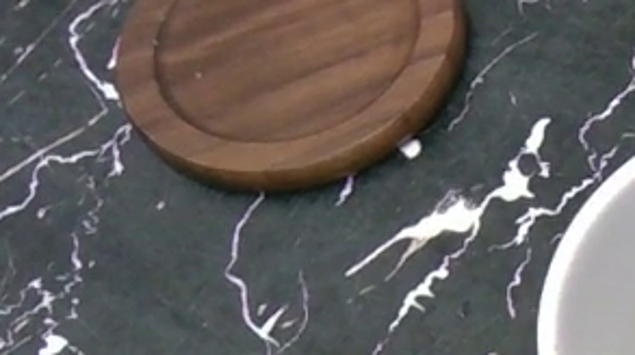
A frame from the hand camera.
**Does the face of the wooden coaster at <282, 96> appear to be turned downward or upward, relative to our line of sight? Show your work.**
Normal (right, down, forward): x=-0.41, y=-0.64, z=-0.65
Result: Up

